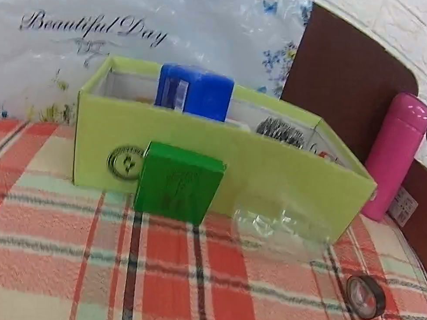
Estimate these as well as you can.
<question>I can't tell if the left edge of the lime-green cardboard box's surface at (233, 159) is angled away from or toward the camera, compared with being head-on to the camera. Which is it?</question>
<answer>toward</answer>
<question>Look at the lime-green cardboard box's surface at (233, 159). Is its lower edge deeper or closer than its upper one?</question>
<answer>deeper</answer>
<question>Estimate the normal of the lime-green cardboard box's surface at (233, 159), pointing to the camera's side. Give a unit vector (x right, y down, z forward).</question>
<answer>(0.10, 0.48, -0.87)</answer>
